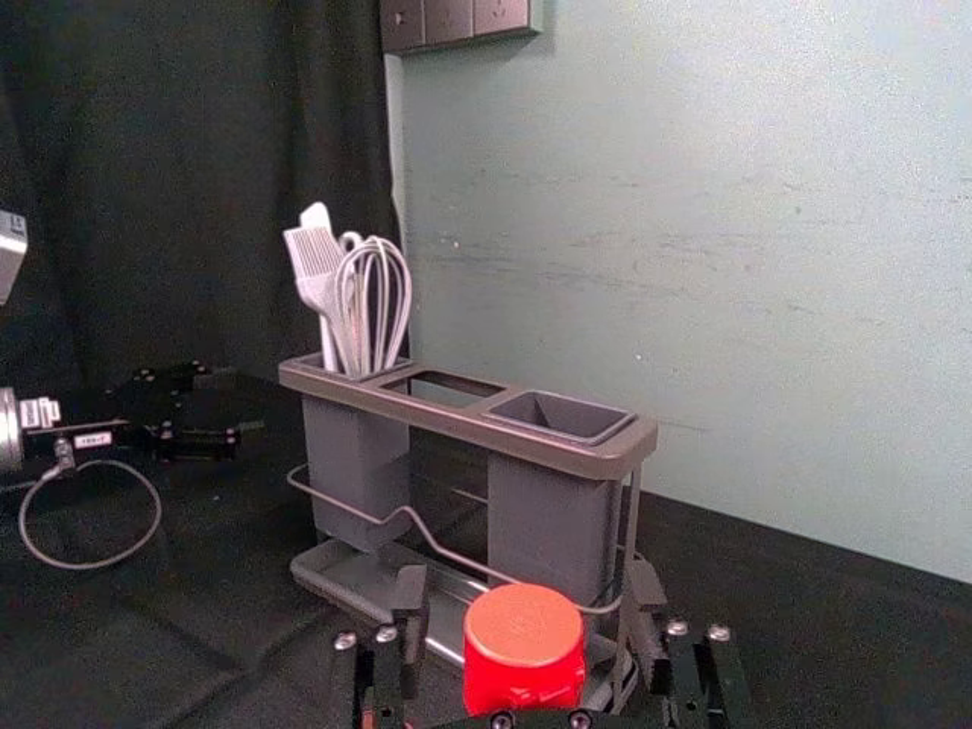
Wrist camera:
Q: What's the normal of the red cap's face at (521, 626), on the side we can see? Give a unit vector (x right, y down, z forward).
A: [-0.08, -0.95, -0.29]
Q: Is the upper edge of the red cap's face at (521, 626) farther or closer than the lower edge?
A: farther
